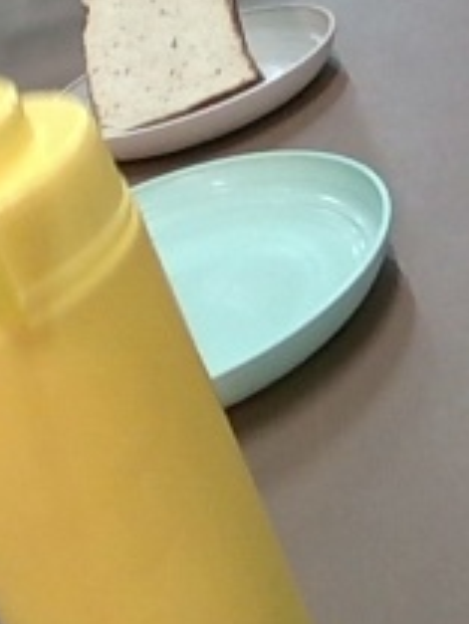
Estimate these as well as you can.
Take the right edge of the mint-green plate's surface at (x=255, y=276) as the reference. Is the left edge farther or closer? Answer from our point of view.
Farther
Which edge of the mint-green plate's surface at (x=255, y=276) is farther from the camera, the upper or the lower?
Upper
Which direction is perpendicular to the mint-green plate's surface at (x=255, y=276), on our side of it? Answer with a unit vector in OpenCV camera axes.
x=-0.35, y=-0.80, z=-0.48
